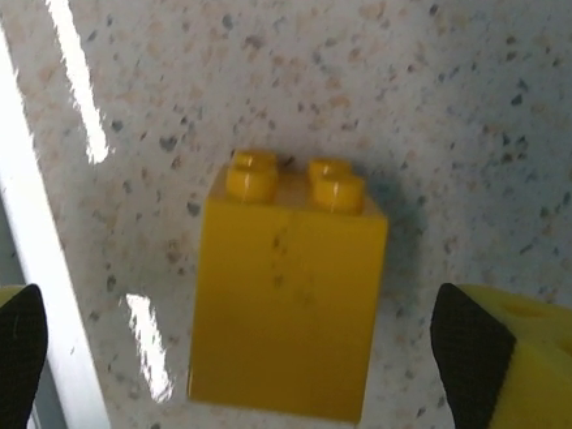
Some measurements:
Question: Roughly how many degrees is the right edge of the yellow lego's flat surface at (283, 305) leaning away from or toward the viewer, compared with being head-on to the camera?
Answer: away by 1°

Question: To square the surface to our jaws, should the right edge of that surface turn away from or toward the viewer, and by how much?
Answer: turn it away from the viewer by 4°

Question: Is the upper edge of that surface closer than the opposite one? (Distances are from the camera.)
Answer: yes

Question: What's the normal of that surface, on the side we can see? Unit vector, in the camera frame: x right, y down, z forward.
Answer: x=0.03, y=0.27, z=-0.96

